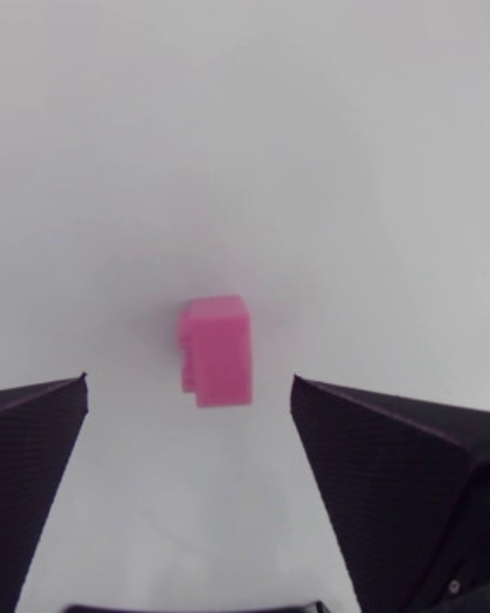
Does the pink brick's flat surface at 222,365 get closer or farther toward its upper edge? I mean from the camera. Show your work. Normal (right, down, forward): [0.15, 0.23, -0.96]
Result: closer
